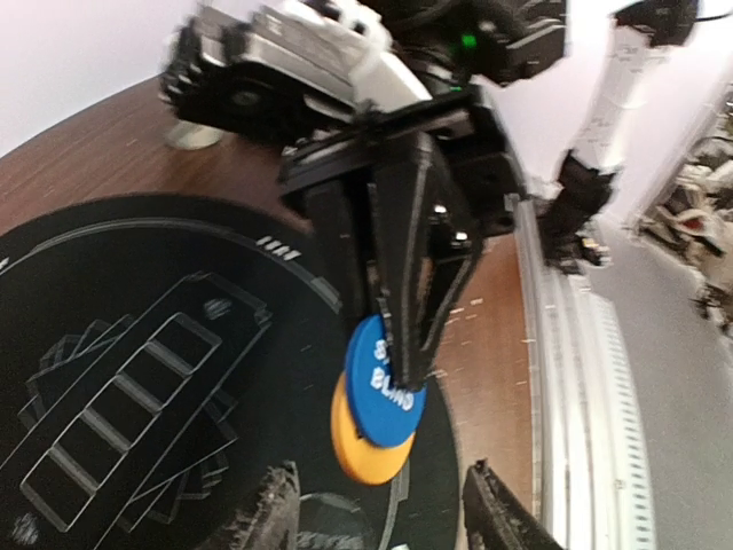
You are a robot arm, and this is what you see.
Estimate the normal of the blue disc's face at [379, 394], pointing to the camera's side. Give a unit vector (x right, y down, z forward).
x=0.79, y=-0.15, z=-0.59
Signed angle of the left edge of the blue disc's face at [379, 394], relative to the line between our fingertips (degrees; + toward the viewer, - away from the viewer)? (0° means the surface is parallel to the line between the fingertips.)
55
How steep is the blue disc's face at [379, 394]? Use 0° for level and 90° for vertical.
45°
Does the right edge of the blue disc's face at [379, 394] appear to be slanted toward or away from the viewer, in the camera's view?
away
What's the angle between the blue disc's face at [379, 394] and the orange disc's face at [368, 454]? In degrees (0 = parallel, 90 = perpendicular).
2°
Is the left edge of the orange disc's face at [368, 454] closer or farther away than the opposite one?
closer
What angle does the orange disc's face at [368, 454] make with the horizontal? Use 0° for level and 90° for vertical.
43°
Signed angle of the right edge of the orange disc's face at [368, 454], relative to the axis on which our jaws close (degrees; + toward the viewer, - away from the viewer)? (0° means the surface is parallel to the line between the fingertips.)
-53
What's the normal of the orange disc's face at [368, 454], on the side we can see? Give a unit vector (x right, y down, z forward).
x=0.77, y=-0.15, z=-0.62
